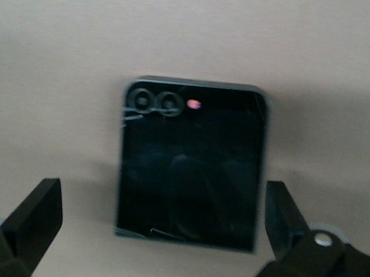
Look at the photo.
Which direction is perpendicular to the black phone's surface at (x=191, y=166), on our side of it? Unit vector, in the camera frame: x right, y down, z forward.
(-0.11, 0.28, -0.95)

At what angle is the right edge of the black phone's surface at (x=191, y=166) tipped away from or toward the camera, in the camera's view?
toward by 6°

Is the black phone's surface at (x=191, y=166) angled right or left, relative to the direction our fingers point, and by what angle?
left by 6°

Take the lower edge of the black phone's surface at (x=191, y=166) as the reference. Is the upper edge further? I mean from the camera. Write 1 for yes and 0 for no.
0

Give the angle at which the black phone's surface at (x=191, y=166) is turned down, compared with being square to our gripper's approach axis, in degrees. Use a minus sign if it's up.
-3

